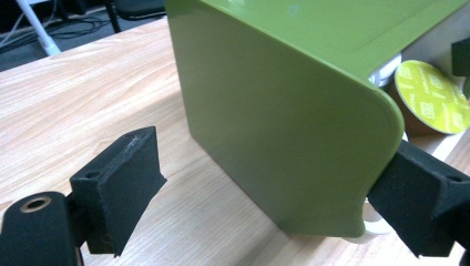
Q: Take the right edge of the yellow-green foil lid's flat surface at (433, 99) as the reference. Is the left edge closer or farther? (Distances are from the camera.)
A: Closer
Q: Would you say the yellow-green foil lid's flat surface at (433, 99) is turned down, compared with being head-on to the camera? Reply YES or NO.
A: NO
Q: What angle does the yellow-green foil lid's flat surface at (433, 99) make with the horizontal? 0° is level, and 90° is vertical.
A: 21 degrees
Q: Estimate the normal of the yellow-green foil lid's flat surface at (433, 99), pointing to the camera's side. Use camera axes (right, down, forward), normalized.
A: x=0.22, y=-0.40, z=-0.89
